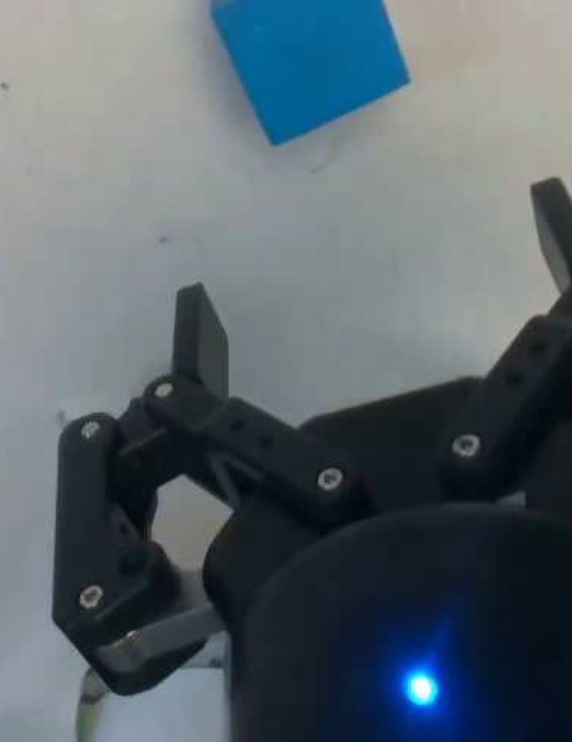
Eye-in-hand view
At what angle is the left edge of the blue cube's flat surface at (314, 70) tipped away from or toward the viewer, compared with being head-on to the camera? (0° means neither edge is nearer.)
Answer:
6 degrees toward
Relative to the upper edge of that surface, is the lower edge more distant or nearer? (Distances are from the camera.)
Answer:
more distant
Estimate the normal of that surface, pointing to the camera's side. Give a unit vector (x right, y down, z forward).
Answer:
x=0.07, y=0.57, z=-0.82
